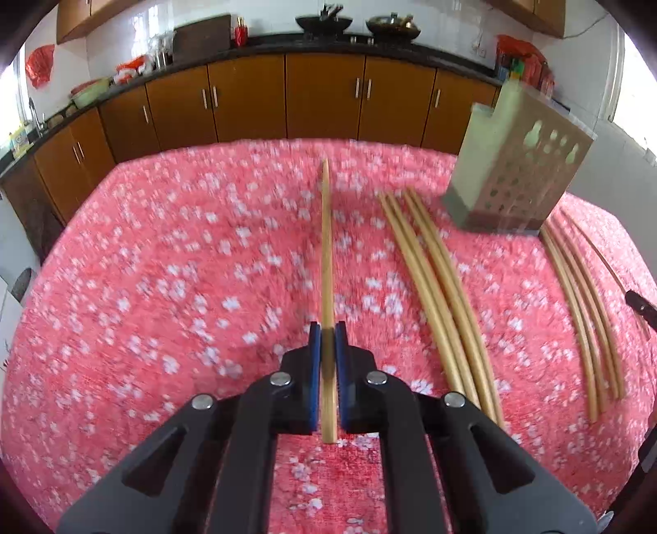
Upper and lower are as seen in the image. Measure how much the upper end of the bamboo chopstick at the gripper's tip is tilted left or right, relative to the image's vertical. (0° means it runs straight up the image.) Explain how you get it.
Ends: upper (325, 159); lower (329, 443)
Result: 1 degree left
